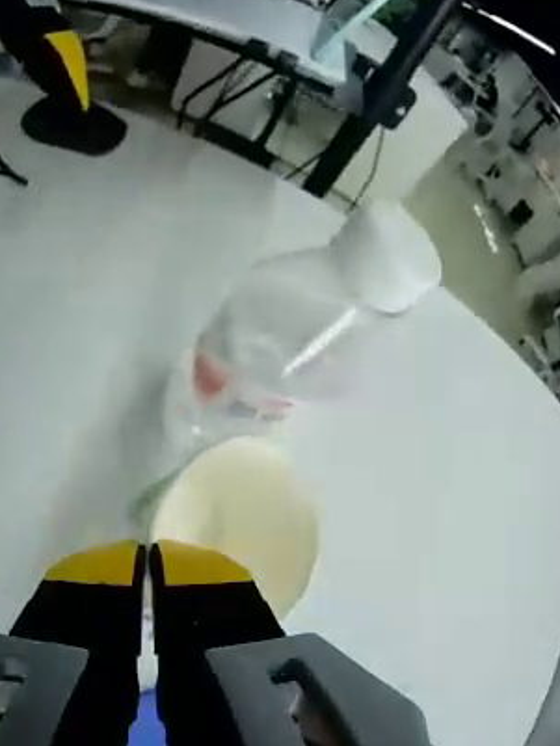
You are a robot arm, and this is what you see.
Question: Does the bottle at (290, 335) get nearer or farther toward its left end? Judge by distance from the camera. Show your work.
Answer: Ends: left (151, 440); right (419, 223)
Axis, right to left (right, down, forward): x=-0.61, y=0.42, z=0.67
Result: farther

